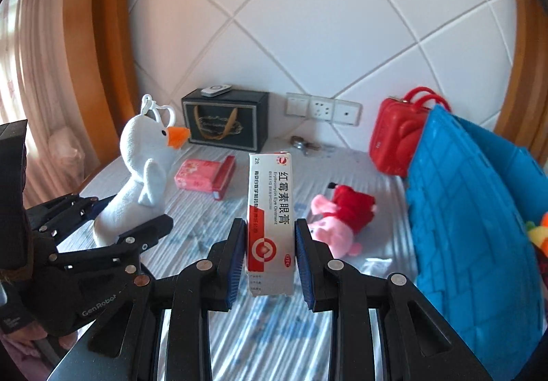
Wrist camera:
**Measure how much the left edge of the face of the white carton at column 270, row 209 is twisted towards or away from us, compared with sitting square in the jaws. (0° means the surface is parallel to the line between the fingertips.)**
away from us by 2 degrees

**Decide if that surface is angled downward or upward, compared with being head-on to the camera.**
upward

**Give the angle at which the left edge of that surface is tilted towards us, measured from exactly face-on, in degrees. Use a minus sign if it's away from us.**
-1

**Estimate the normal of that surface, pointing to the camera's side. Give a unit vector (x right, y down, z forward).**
[-0.01, -0.27, -0.96]

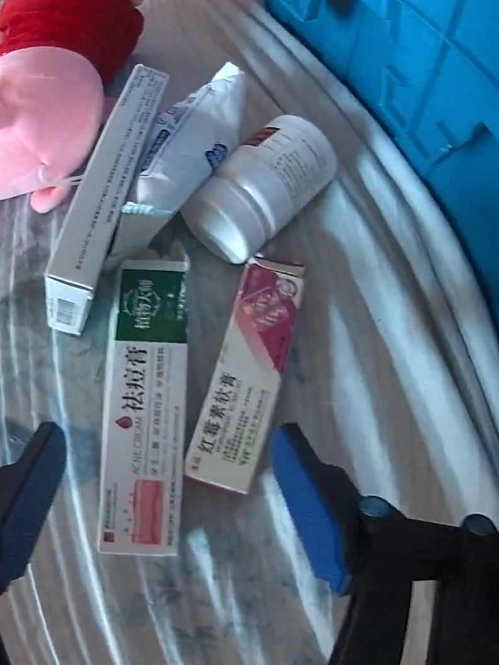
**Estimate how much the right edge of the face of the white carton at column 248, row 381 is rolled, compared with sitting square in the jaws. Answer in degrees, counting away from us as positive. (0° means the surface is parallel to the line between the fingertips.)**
-3

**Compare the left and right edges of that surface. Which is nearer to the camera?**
the left edge

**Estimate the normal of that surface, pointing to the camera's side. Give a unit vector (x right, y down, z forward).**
[0.14, -0.30, -0.94]

